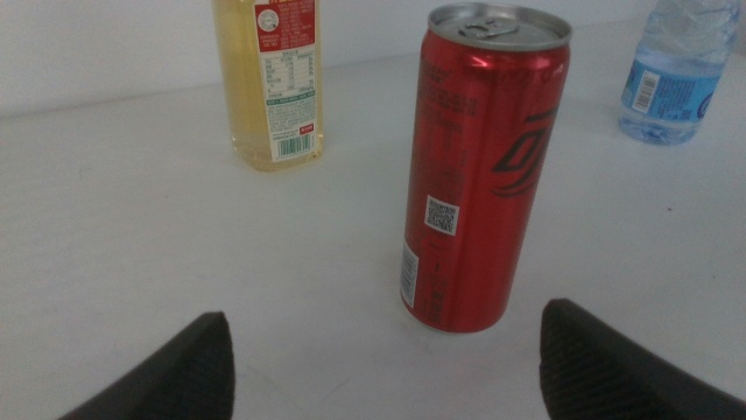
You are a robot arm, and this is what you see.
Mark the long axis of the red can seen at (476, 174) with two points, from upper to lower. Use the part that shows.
(504, 5) and (450, 332)

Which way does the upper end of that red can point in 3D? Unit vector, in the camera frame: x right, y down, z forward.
x=0.01, y=-0.77, z=-0.64

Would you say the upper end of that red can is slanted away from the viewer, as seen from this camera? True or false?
False.

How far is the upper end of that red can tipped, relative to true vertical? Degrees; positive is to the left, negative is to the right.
0

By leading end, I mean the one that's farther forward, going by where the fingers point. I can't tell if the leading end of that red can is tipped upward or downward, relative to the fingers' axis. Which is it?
Down.

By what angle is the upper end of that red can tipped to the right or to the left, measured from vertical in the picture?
Right by 9°.

